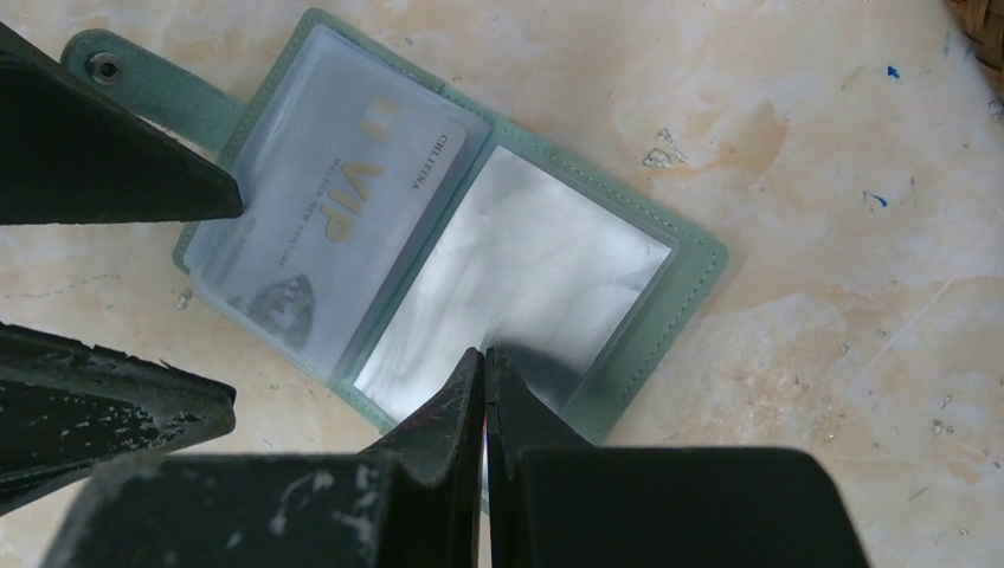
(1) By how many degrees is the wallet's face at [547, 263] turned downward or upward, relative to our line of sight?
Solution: 3° up
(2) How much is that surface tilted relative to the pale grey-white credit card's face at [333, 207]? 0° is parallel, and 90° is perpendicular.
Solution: 6°
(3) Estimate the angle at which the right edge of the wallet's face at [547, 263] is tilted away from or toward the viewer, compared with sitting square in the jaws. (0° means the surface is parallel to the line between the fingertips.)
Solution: 6° toward
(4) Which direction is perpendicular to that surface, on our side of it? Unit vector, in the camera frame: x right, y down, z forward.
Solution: [-0.10, -0.02, -0.99]
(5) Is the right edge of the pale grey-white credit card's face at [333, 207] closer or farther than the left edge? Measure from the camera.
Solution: Closer
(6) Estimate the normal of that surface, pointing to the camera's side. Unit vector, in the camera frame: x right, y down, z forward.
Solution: [-0.20, -0.02, -0.98]
